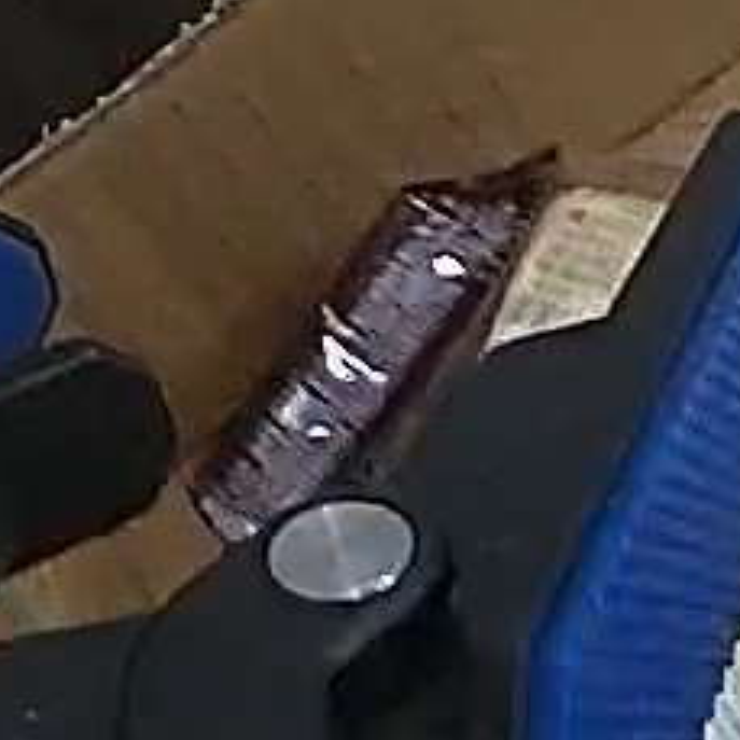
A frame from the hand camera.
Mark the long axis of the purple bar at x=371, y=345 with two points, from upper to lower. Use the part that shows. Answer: x=525, y=155 and x=221, y=535
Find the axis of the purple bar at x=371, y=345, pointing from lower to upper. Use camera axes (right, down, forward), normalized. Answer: x=0.63, y=-0.77, z=0.09
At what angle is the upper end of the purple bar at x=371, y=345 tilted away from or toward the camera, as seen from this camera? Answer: 6 degrees away
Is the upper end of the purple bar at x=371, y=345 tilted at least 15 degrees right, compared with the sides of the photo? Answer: yes
